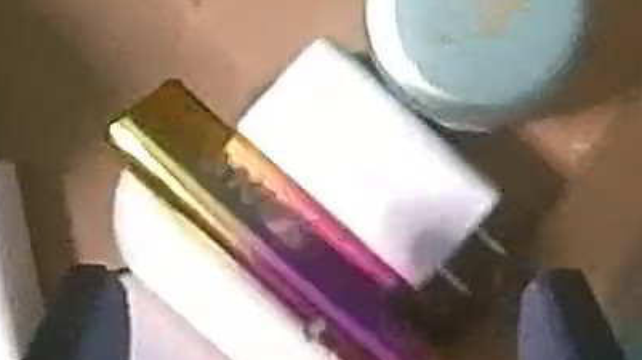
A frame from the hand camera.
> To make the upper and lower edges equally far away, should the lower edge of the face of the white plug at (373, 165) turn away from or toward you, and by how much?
Turn it toward me by 4 deg.
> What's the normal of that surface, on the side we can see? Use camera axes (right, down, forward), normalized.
(-0.08, 0.08, -0.99)
